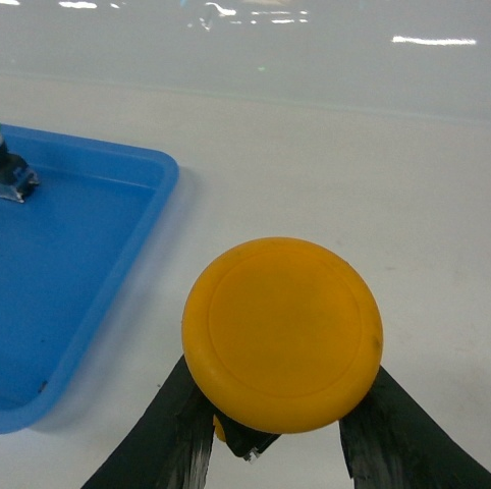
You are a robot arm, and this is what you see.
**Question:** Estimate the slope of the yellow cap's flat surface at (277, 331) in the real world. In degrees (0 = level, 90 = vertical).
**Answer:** 8 degrees

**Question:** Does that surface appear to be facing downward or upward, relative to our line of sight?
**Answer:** Up

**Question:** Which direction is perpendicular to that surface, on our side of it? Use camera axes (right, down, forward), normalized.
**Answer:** x=0.04, y=-0.51, z=-0.86

